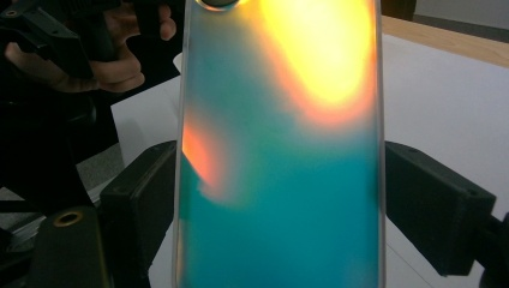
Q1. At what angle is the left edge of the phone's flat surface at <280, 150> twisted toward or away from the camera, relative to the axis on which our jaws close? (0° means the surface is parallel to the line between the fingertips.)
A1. 5° away.

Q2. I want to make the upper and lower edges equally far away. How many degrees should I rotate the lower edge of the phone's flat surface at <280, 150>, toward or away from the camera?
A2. Turn it 4° away from the camera.

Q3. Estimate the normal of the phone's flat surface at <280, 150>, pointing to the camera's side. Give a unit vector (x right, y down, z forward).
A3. x=-0.08, y=-0.09, z=-0.99

